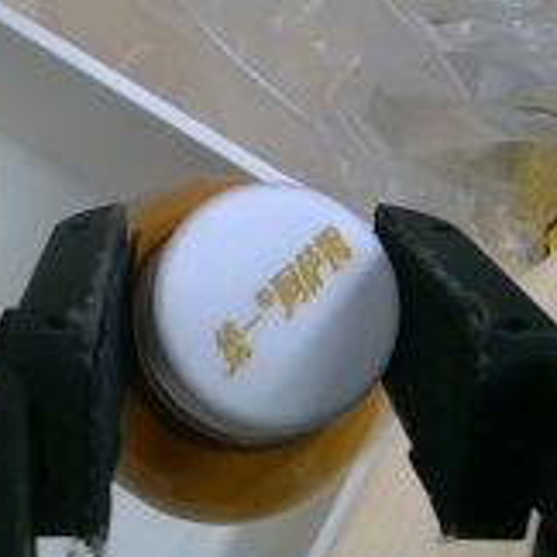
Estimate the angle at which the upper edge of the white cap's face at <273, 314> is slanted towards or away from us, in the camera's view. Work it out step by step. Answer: Normal (right, down, forward): x=0.30, y=-0.16, z=-0.94
Result: away by 7°
